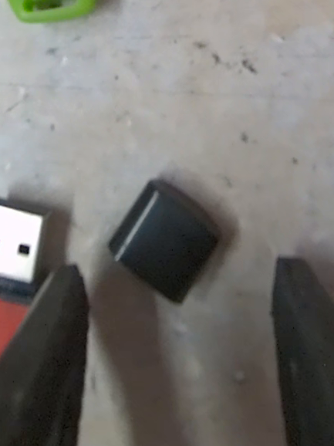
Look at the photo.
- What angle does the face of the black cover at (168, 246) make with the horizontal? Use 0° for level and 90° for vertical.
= 2°.
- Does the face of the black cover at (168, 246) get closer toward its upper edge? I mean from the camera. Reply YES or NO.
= YES
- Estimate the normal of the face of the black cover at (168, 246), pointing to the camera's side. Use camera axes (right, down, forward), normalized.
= x=-0.05, y=0.32, z=-0.95
